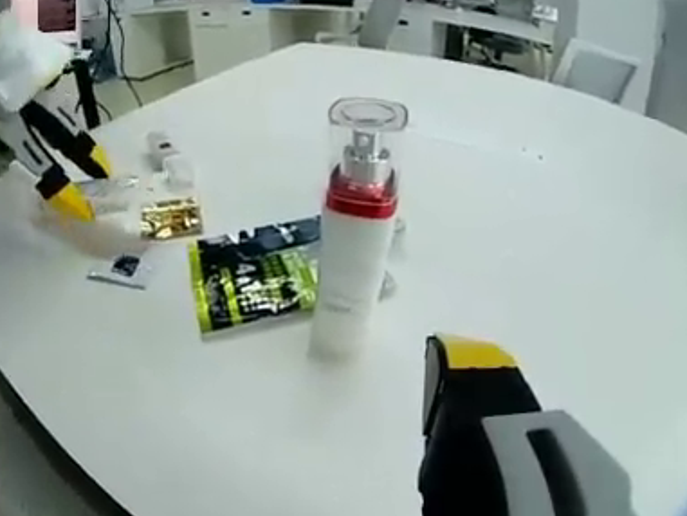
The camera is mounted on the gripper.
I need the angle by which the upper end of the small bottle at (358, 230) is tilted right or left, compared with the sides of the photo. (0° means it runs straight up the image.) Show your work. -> Ends: upper (372, 99); lower (331, 359)
Result: right by 9°
